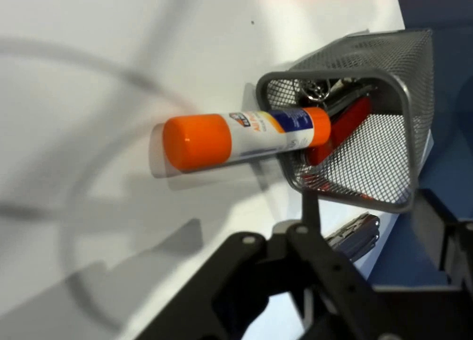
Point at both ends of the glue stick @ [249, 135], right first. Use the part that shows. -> [330, 124] and [163, 146]
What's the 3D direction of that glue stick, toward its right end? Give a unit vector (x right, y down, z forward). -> (0.80, -0.17, 0.58)
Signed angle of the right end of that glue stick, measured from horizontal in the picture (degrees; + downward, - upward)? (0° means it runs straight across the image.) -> -7
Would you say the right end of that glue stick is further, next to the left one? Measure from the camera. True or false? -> true
